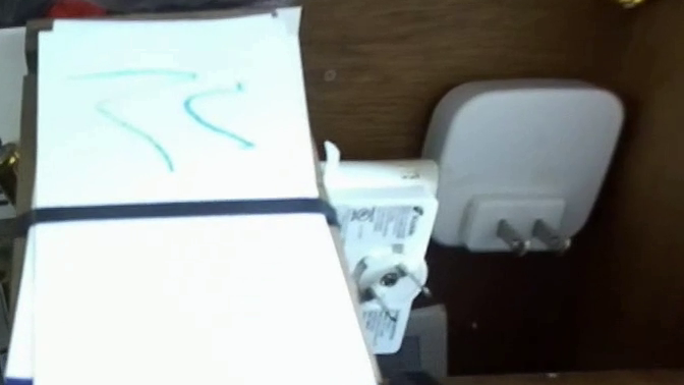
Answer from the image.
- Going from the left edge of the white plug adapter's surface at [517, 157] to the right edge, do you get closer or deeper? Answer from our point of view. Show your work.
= Normal (right, down, forward): [0.31, 0.26, -0.91]
Result: deeper
